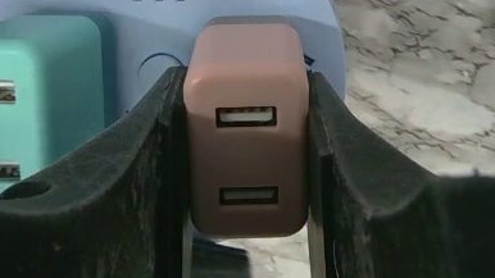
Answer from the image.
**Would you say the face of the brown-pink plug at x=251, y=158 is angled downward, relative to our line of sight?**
yes

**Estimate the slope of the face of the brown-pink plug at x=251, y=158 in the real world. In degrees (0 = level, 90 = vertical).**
23°

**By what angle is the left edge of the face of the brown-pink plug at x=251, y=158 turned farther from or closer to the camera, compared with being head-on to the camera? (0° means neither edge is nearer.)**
2° farther from the camera

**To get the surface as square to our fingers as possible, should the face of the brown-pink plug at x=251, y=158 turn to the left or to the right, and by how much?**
turn it 1° to the left

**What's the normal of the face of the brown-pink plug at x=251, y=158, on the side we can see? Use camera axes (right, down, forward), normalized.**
x=-0.04, y=0.34, z=-0.94

